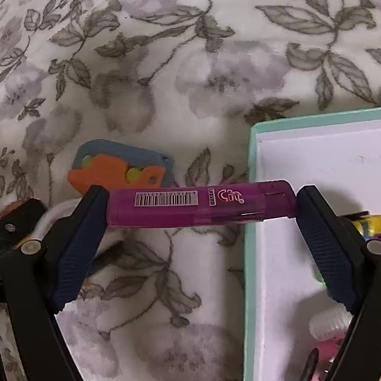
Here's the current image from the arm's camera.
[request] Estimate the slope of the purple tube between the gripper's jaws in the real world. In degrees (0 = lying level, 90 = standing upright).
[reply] 17 degrees
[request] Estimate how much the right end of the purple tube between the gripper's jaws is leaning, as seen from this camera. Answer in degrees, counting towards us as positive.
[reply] -3
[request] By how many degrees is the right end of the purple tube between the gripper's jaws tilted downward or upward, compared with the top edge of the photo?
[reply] up by 5 degrees
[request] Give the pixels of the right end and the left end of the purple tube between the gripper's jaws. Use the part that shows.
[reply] 295,195 and 107,211
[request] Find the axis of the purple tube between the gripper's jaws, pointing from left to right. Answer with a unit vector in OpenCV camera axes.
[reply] (1.00, -0.08, 0.02)
